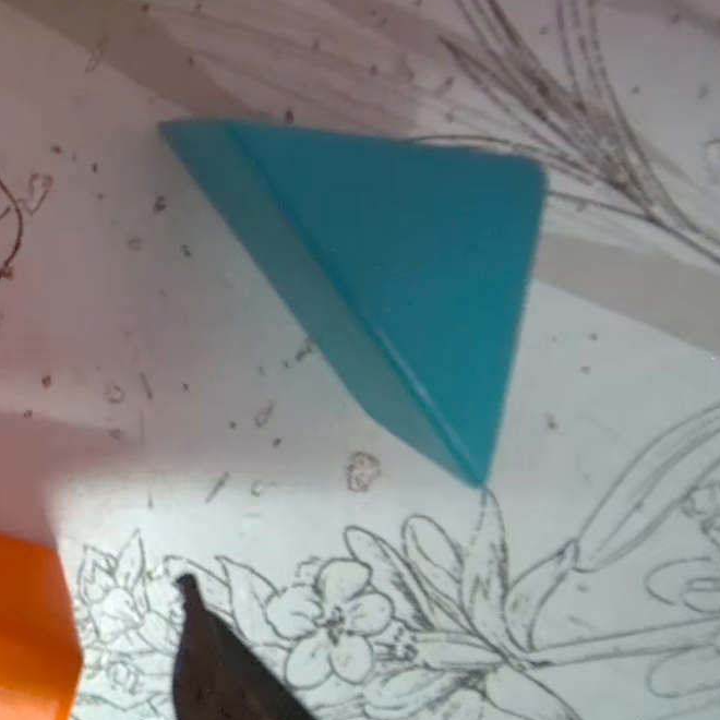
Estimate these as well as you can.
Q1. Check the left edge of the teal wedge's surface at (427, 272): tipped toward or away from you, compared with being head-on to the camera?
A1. Toward me

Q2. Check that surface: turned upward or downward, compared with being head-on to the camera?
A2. Downward

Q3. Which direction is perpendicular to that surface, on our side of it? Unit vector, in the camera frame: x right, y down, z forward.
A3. x=0.43, y=0.26, z=-0.87

